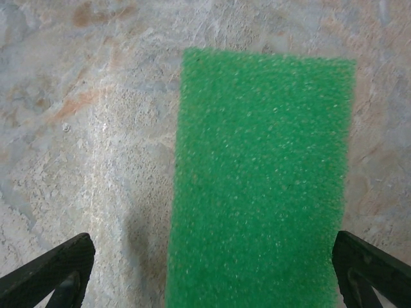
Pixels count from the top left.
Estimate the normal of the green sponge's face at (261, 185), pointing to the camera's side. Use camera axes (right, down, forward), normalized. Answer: [-0.01, 0.00, -1.00]
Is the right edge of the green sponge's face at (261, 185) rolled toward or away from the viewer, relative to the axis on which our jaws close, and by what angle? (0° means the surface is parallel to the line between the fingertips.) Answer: 1° away from the viewer
